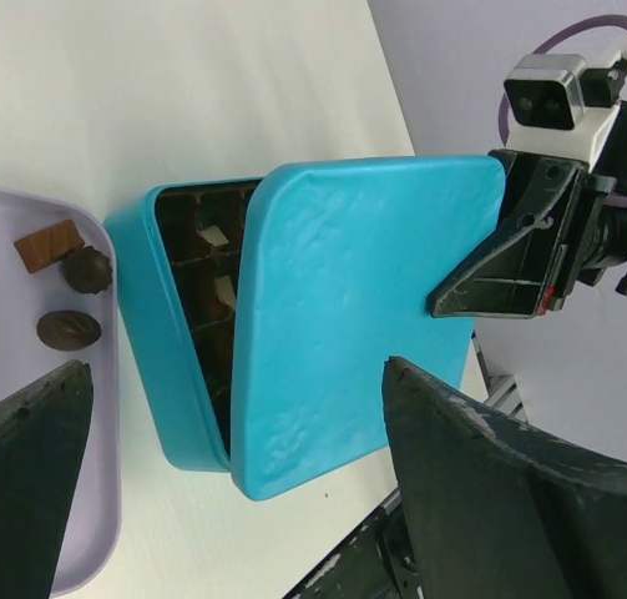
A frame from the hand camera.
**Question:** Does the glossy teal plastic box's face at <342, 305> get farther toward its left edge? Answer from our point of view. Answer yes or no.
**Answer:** No

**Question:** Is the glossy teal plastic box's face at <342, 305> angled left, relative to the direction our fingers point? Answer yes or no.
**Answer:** No

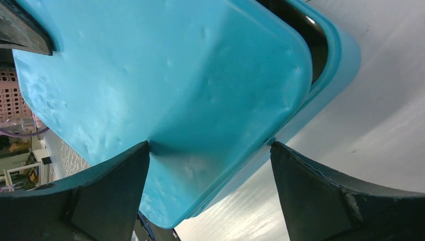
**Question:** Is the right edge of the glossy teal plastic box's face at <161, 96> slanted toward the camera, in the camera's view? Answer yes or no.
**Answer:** Yes

